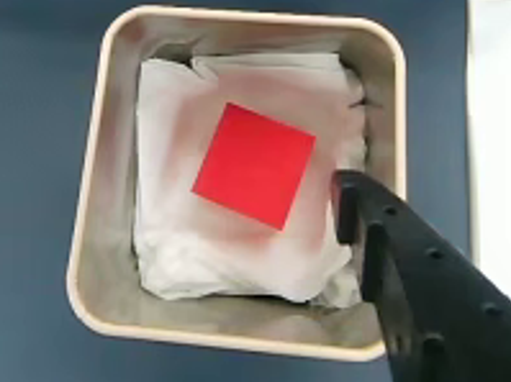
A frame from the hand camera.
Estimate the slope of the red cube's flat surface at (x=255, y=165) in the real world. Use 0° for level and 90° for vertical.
3 degrees
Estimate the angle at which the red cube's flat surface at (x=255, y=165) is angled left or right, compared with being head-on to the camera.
Right by 1 degree
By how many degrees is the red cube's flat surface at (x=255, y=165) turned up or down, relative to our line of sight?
Up by 5 degrees
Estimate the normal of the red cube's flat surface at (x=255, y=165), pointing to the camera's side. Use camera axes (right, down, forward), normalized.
x=0.02, y=-0.05, z=-1.00
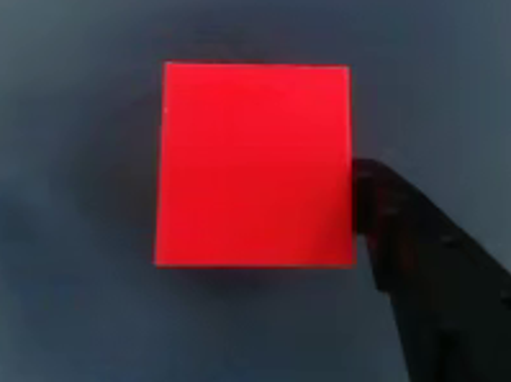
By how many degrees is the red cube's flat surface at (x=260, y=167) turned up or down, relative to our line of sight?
0 degrees
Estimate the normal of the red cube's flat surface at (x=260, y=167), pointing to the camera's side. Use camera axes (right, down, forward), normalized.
x=0.08, y=0.03, z=-1.00
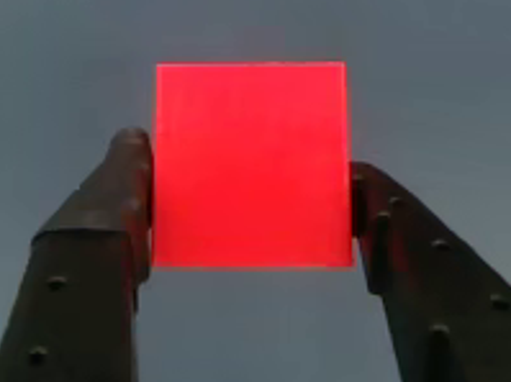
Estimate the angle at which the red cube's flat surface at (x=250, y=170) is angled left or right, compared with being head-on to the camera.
Left by 1 degree
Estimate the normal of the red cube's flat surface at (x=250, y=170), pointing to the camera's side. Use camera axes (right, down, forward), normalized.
x=-0.02, y=0.13, z=-0.99
